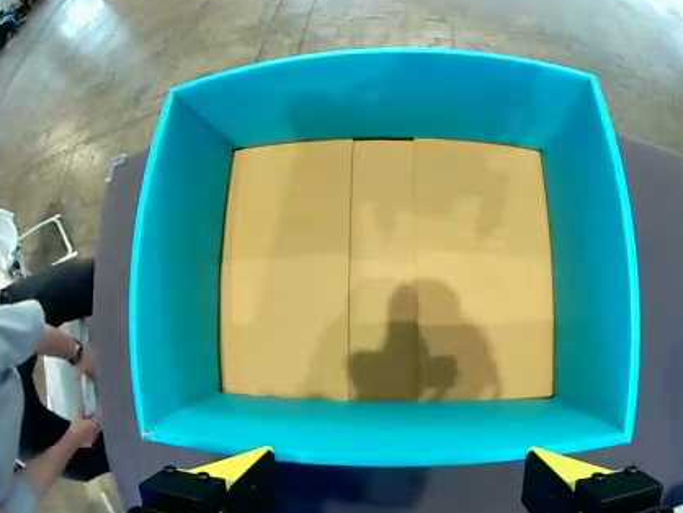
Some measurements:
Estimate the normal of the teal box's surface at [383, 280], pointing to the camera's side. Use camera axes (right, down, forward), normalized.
[-0.16, -0.18, -0.97]
